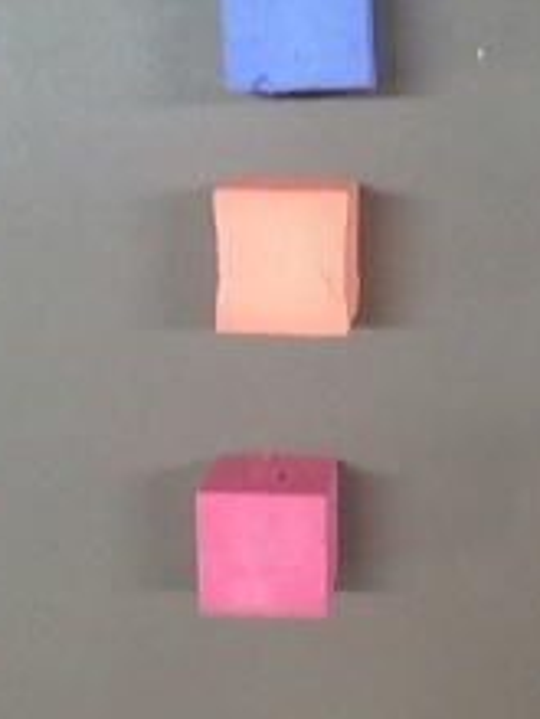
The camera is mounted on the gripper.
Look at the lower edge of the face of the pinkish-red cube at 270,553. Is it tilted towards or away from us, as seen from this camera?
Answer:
Away.
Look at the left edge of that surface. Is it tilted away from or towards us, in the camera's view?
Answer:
Away.
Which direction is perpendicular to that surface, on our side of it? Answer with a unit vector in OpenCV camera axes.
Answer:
(-0.15, 0.20, -0.97)
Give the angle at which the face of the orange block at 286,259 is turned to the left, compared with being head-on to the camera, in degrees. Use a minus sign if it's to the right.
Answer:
6
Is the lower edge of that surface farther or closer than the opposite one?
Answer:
Farther.
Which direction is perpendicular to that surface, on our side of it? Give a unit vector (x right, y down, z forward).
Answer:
(-0.12, 0.22, -0.97)
